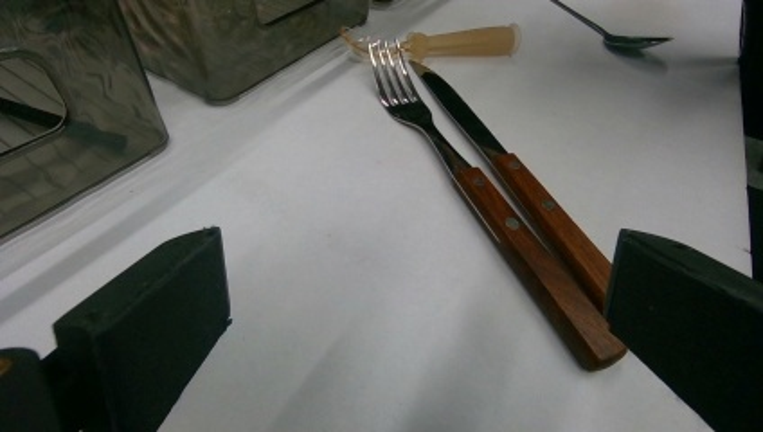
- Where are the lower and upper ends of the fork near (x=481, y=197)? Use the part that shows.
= (x=612, y=363) and (x=363, y=49)
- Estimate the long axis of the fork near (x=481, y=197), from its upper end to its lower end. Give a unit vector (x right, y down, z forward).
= x=0.38, y=0.70, z=-0.61
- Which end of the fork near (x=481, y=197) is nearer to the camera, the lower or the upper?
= lower
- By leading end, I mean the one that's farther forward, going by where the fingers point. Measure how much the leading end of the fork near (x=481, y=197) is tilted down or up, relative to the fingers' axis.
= 30 degrees up
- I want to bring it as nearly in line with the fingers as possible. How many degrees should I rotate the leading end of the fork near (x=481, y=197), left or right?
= turn it 25 degrees right
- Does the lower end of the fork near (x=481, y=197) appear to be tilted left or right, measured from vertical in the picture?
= right
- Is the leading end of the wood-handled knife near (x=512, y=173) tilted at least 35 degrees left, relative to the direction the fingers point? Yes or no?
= no
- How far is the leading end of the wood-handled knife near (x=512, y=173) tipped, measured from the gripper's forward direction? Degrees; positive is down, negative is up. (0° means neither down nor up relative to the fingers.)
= -29
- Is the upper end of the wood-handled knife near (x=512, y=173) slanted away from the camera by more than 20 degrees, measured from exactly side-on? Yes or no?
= yes
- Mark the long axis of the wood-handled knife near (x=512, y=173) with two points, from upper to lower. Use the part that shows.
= (x=414, y=58) and (x=618, y=300)
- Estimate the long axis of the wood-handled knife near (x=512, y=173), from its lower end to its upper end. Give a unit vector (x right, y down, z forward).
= x=-0.32, y=-0.70, z=0.63
